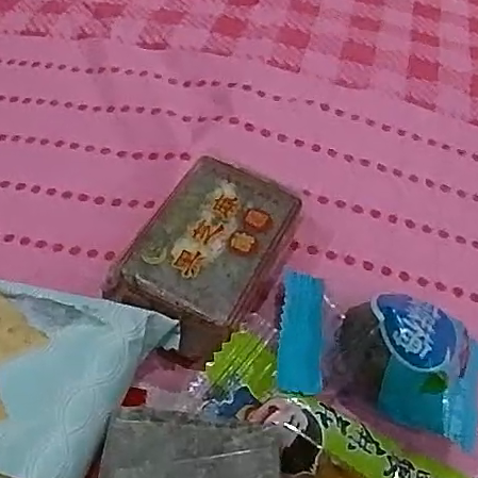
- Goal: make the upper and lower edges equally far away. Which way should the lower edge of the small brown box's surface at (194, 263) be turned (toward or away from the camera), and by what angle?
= Turn it 35 degrees away from the camera
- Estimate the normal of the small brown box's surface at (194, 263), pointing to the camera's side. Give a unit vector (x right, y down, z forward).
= x=0.17, y=-0.60, z=-0.79
